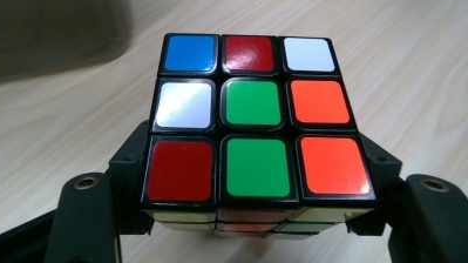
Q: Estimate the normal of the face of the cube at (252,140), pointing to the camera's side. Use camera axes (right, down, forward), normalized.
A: [0.05, -0.45, -0.89]
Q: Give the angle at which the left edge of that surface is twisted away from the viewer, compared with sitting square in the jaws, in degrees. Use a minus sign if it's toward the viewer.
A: 0
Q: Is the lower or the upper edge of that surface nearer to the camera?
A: the lower edge
